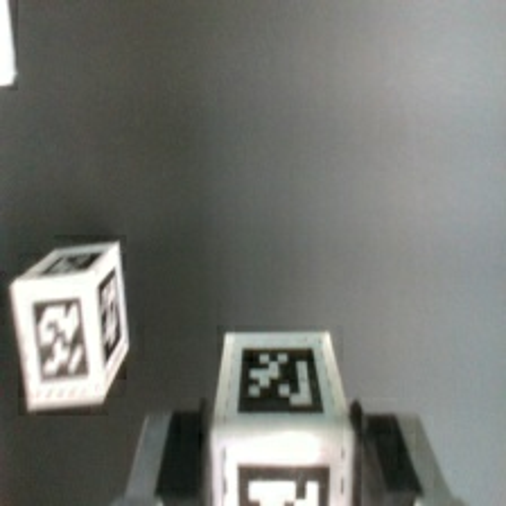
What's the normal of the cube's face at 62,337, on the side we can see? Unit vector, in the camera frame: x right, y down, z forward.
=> [0.01, 0.24, -0.97]
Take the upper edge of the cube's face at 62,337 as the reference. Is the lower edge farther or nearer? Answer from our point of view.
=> farther
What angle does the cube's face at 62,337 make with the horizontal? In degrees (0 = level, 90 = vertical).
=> 1 degree
